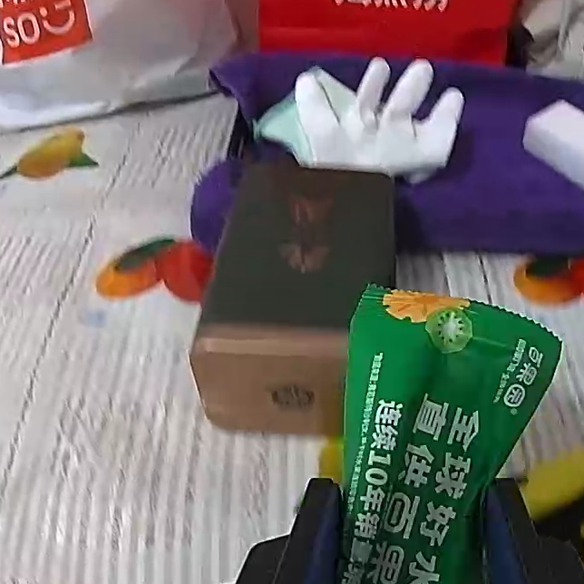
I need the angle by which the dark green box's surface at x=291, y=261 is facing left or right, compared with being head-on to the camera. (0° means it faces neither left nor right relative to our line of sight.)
3° left.

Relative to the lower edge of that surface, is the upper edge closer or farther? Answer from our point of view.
Farther.

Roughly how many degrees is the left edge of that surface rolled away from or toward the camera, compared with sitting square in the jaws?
6° toward.

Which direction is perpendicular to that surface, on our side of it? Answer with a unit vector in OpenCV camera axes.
[-0.04, -0.69, -0.72]

